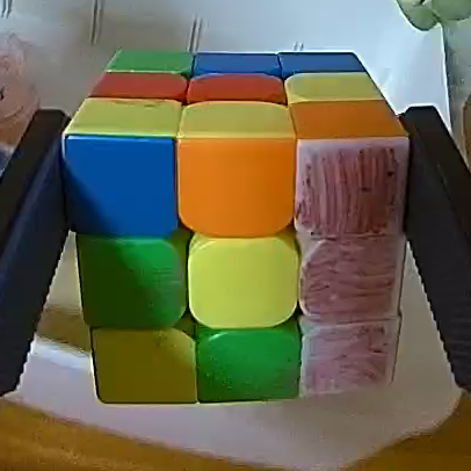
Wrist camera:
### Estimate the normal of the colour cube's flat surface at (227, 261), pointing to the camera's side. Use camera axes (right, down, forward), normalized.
(0.02, 0.38, -0.92)

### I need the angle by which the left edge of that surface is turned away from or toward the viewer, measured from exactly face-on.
toward by 1 degree

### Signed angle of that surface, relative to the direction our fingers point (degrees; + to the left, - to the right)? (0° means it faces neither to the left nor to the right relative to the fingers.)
-1

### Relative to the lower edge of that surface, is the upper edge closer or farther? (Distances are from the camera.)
closer

